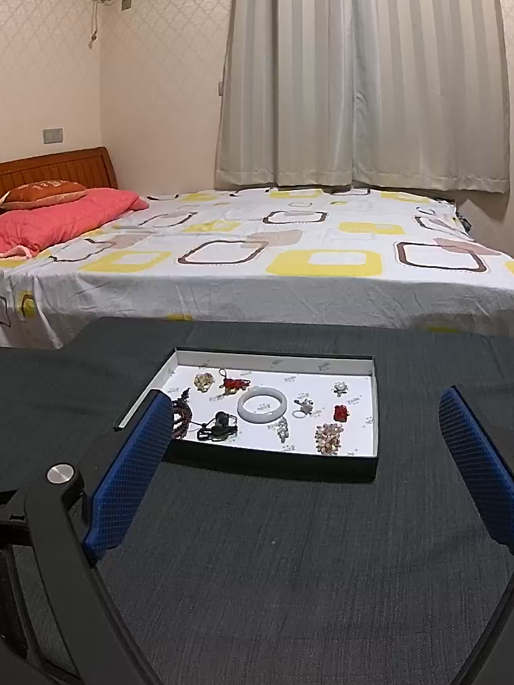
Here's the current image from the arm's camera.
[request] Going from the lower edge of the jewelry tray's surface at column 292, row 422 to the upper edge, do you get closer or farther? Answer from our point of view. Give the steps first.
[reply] Normal (right, down, forward): [-0.09, -0.86, -0.50]
Result: Farther.
